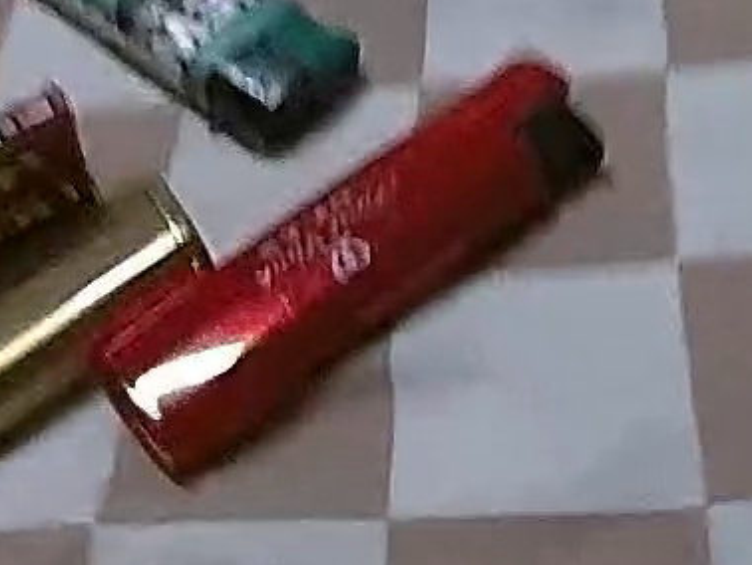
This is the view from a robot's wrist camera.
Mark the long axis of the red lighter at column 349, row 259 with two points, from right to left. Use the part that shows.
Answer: column 575, row 94 and column 129, row 430
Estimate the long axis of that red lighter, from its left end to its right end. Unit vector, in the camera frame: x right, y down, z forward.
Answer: (0.77, -0.58, 0.26)
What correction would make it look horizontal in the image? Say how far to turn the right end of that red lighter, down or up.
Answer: turn it 37° down
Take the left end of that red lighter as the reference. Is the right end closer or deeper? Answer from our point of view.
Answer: deeper
